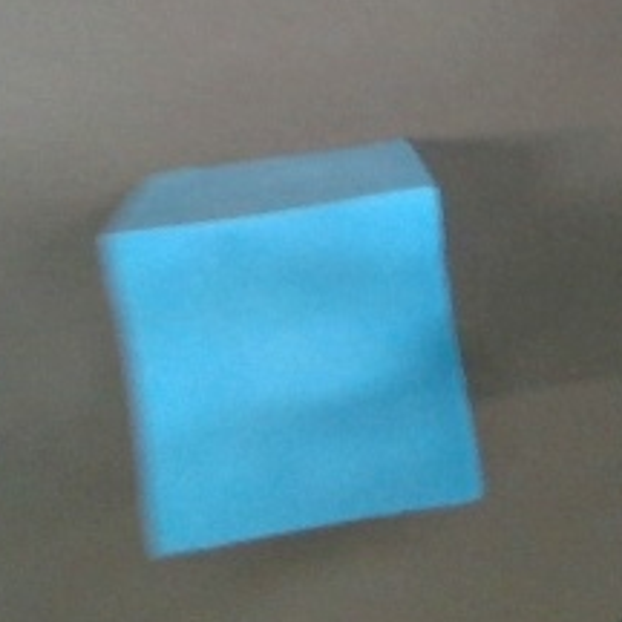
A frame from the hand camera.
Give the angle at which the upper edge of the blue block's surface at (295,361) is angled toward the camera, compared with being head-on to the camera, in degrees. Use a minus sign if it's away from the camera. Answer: 16
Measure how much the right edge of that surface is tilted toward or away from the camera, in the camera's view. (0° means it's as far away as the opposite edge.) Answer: 1 deg toward
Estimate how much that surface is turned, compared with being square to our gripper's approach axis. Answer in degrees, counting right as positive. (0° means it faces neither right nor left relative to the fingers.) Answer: 3
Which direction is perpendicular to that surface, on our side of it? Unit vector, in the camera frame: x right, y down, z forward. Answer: (-0.01, 0.23, -0.97)
